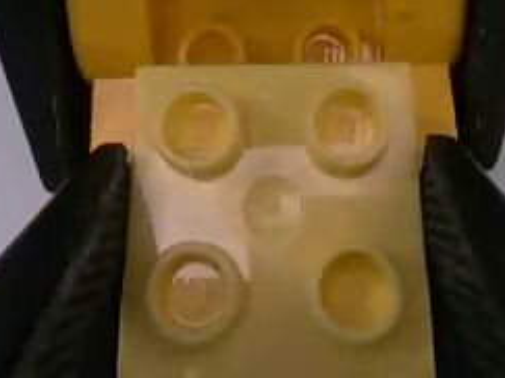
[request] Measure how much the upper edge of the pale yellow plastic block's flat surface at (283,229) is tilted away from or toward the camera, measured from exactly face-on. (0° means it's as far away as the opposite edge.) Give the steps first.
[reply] Normal (right, down, forward): (-0.05, 0.00, -1.00)
Result: 2 deg toward.
